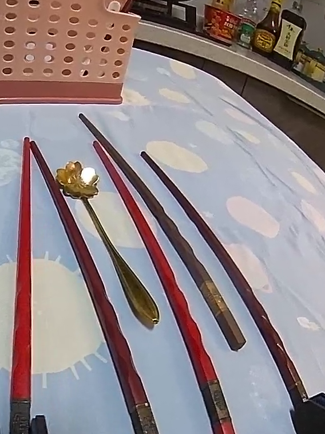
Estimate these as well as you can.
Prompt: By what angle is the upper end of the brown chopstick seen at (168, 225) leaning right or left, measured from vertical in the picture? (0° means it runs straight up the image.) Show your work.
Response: Ends: upper (79, 113); lower (239, 348)
Result: Left by 34°.

